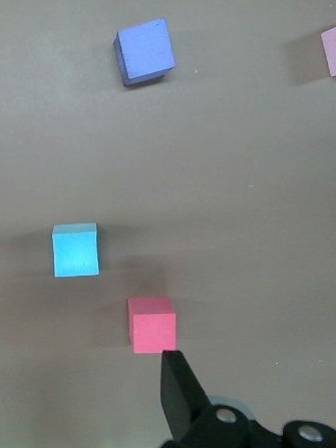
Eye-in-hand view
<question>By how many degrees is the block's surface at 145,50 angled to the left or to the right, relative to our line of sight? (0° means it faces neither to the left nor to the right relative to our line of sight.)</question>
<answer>5° right</answer>
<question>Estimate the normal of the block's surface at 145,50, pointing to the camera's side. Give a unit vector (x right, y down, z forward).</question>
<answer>[0.15, 0.27, -0.95]</answer>
